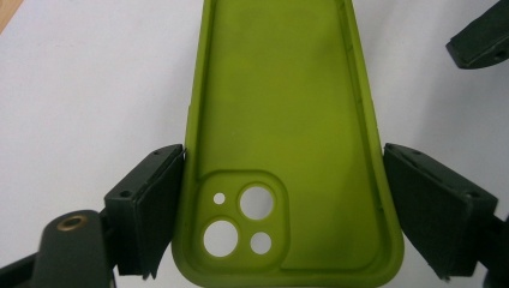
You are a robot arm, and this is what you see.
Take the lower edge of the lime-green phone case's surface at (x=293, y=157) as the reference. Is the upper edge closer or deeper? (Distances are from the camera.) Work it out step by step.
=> Normal (right, down, forward): [-0.01, -0.40, -0.92]
Result: Deeper
